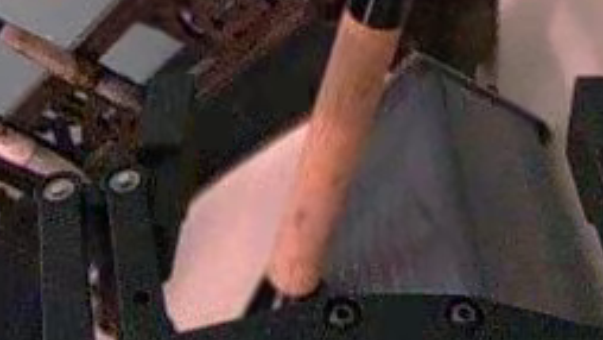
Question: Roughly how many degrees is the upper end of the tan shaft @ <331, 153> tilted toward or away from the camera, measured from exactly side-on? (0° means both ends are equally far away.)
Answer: toward the camera by 42 degrees

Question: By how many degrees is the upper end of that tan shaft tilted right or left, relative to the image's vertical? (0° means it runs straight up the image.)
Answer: right by 18 degrees

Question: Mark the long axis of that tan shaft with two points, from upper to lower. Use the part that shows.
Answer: <375, 22> and <284, 296>

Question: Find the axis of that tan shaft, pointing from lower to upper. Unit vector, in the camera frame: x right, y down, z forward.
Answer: x=0.23, y=-0.70, z=-0.67

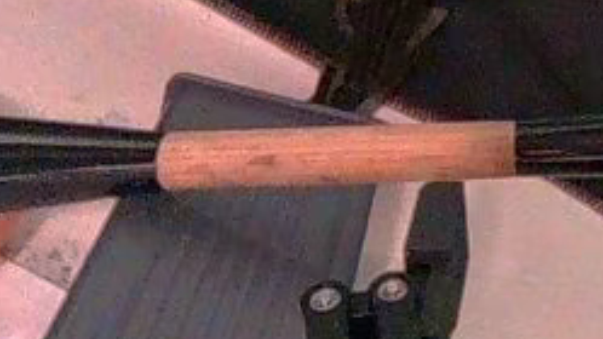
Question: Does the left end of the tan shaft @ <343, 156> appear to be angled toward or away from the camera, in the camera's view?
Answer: away from the camera

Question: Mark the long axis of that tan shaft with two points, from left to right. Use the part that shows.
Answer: <155, 164> and <515, 148>

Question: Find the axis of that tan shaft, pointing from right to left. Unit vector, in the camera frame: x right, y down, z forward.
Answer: x=-0.93, y=0.01, z=0.37

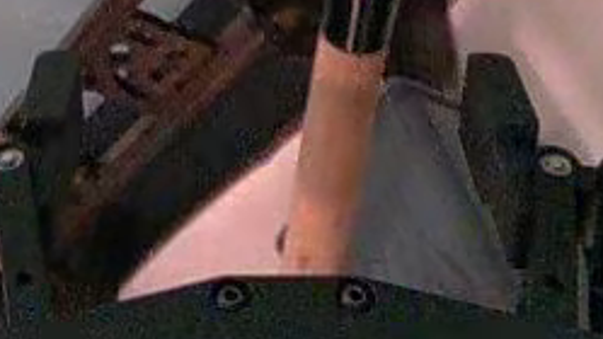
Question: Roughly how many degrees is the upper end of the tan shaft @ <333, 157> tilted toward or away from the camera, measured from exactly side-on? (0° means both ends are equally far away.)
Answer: toward the camera by 40 degrees

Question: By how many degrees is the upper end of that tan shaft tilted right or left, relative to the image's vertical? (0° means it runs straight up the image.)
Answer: right by 10 degrees

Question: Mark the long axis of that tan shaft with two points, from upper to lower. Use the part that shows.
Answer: <353, 45> and <312, 276>

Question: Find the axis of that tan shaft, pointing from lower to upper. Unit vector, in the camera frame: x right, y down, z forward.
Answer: x=0.14, y=-0.75, z=-0.65

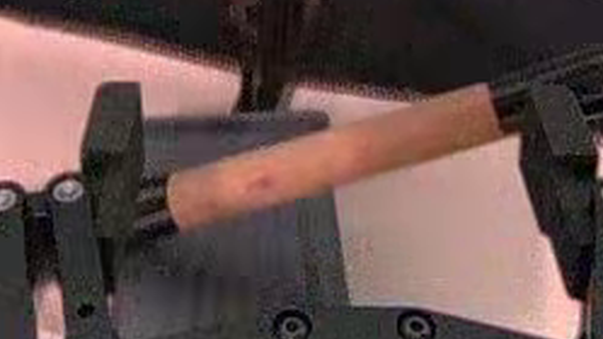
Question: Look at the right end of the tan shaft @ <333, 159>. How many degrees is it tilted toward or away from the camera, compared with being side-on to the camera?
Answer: toward the camera by 13 degrees

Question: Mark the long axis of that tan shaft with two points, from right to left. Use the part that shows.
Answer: <496, 112> and <168, 206>

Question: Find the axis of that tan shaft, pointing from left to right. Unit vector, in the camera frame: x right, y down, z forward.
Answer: x=0.93, y=-0.25, z=-0.26

